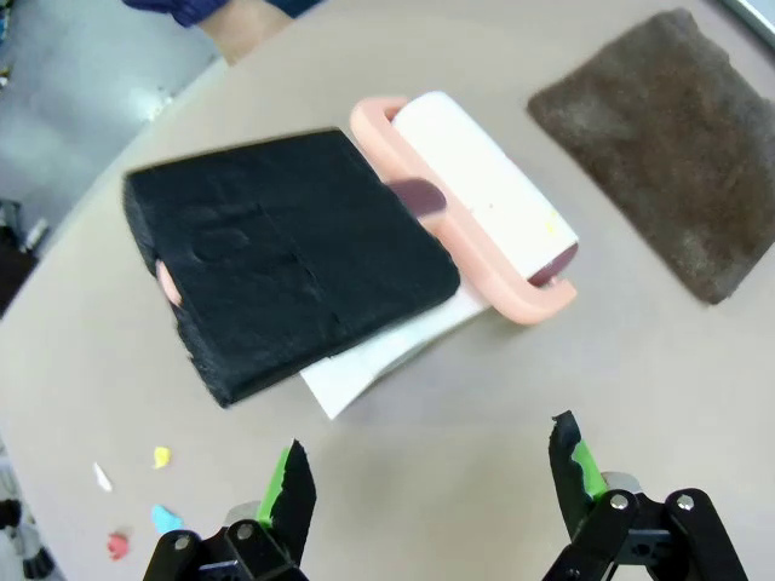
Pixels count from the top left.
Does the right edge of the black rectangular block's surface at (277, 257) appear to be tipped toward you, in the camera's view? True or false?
false
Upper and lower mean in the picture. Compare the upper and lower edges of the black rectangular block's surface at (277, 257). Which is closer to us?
the lower edge
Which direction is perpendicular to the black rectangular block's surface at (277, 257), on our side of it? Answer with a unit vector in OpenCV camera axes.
[0.32, -0.55, -0.77]
